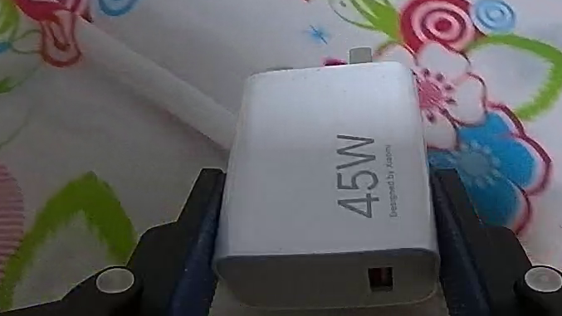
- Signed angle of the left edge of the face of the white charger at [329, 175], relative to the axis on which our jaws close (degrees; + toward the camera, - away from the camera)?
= -5
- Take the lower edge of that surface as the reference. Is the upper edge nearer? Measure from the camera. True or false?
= False
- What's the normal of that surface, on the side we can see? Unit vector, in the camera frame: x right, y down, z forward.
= x=-0.15, y=-0.55, z=-0.82
